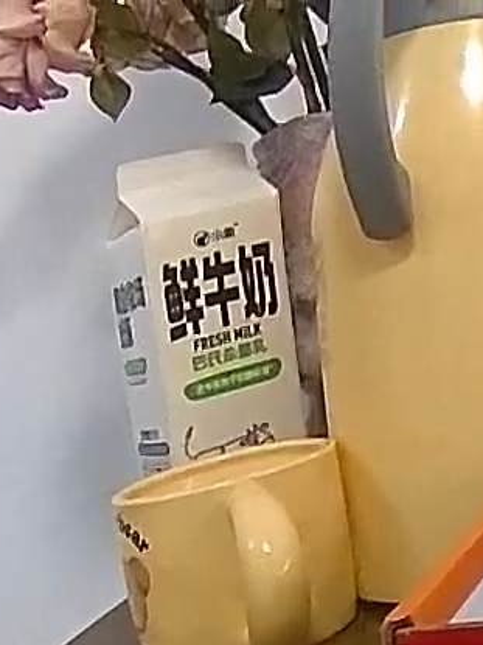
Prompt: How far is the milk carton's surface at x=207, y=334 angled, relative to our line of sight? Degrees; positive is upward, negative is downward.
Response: 4

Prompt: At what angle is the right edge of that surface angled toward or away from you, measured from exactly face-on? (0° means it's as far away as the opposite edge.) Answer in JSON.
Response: {"direction": "away", "degrees": 17}

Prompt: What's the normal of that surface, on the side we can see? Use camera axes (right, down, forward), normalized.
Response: [0.32, -0.08, -0.94]

